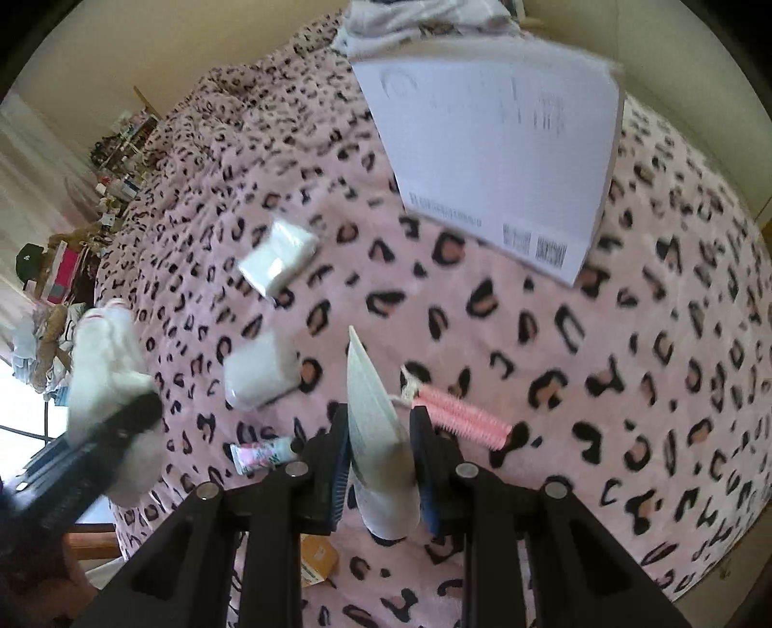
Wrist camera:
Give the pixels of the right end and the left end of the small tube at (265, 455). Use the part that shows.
(296, 447) and (233, 462)

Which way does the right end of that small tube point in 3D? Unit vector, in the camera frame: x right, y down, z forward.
[0.85, -0.43, -0.30]

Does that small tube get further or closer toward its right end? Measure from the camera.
closer

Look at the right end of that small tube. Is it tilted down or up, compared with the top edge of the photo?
up

